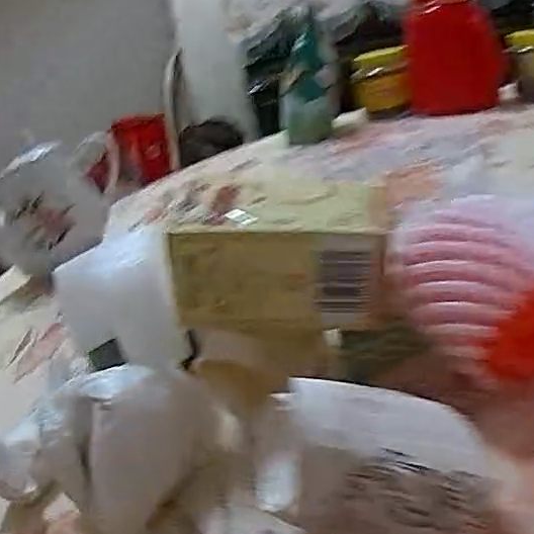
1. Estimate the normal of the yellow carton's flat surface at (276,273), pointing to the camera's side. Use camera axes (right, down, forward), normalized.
x=-0.14, y=0.44, z=-0.89
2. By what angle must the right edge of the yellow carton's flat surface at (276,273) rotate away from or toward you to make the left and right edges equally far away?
Turn it away from me by 8°
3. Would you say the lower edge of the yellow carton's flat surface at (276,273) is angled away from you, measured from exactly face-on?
Yes
